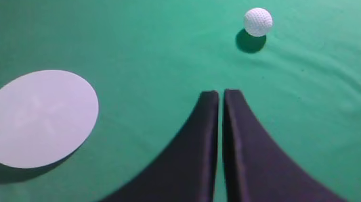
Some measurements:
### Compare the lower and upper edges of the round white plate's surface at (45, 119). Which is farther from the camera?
upper

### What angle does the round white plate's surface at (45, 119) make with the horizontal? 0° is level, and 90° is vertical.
7°

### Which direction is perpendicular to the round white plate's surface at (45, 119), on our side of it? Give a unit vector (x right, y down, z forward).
x=0.05, y=-0.48, z=-0.87

